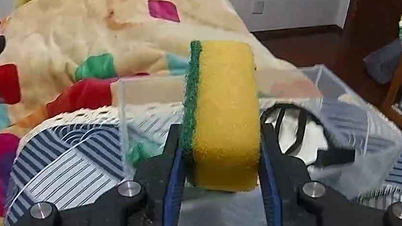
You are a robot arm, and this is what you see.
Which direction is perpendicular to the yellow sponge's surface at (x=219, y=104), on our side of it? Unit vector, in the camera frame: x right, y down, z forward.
(-0.02, -0.60, -0.80)
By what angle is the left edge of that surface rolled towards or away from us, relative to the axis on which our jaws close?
Towards by 1 degree.
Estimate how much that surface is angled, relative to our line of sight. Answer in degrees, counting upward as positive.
38
